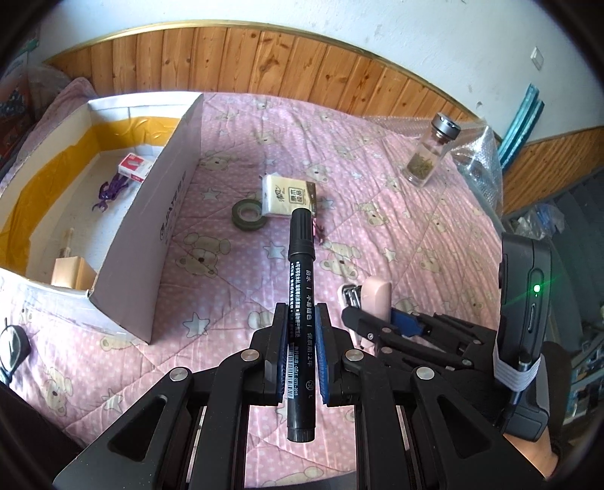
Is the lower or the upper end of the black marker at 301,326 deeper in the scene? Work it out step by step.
Ends: lower 301,442; upper 301,208
Axis, upper to lower (right, down, forward): [0.00, 0.87, -0.49]
Result: upper

